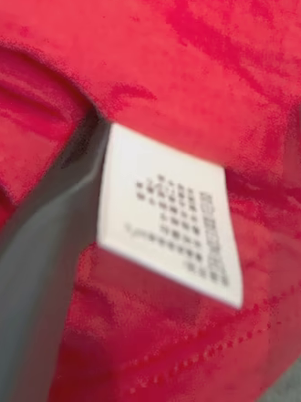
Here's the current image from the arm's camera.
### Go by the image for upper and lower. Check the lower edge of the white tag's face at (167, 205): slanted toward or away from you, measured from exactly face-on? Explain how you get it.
Normal (right, down, forward): x=0.43, y=-0.60, z=-0.68
Result: Toward.

